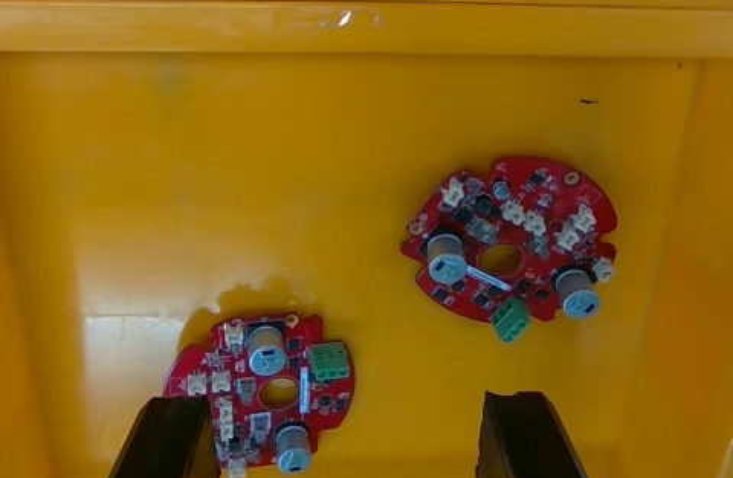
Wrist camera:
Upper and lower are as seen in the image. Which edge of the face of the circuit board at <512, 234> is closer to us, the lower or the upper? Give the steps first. Normal (right, down, forward): x=-0.01, y=0.61, z=-0.79
Result: Upper
